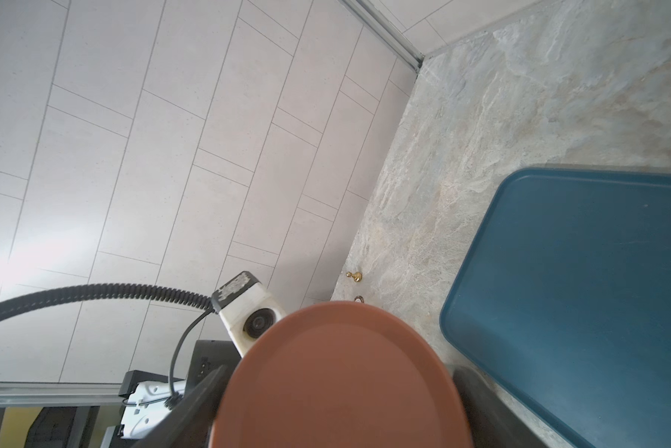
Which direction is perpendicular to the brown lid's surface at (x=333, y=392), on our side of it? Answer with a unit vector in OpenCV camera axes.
x=0.01, y=-0.54, z=-0.84
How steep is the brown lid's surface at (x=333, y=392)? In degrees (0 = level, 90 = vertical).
58 deg
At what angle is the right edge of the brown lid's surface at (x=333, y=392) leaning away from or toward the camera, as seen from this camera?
0 deg
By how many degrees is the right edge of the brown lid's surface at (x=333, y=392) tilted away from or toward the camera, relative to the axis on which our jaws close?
away by 2 deg
